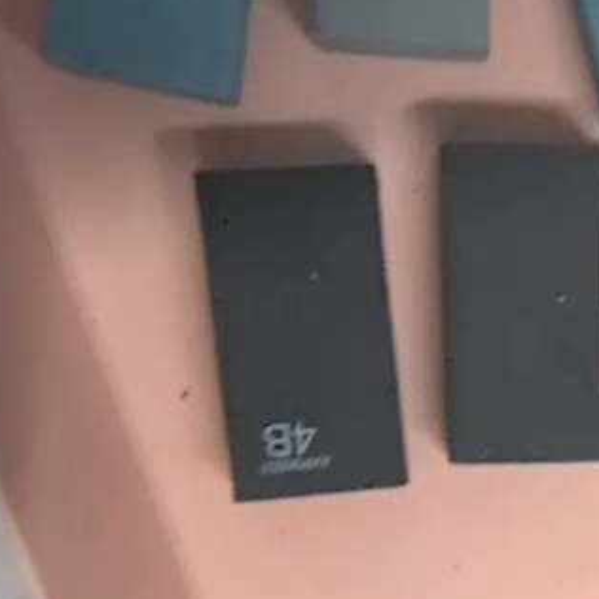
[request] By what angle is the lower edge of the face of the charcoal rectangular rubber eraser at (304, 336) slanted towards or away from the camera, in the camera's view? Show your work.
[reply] Normal (right, down, forward): x=-0.10, y=0.03, z=-0.99
Result: away from the camera by 3°
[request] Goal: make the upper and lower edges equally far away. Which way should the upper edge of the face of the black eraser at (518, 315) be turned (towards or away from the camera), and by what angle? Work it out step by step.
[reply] Normal (right, down, forward): x=-0.13, y=0.01, z=-0.99
Result: turn it away from the camera by 1°
